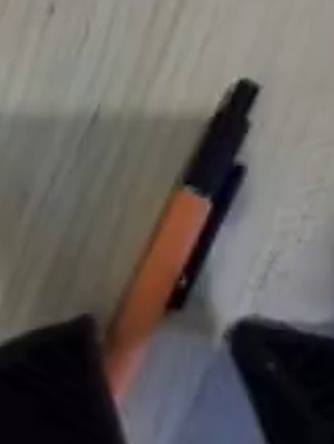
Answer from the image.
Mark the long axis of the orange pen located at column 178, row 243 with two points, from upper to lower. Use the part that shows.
column 255, row 83 and column 105, row 394
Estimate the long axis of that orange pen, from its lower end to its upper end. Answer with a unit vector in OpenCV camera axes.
[0.42, -0.90, 0.11]
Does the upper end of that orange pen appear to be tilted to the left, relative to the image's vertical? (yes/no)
No.
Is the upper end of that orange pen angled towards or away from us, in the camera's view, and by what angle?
Away from us by 6°.
